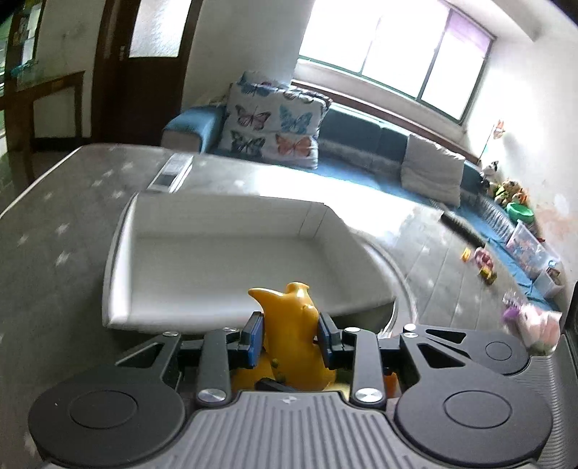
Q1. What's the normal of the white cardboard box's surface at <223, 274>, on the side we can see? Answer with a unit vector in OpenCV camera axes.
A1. [0.28, -0.77, -0.57]

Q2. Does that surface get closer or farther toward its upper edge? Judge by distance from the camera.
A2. Farther.

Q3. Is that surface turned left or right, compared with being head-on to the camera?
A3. Right.

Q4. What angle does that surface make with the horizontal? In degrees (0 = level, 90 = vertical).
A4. 1°.

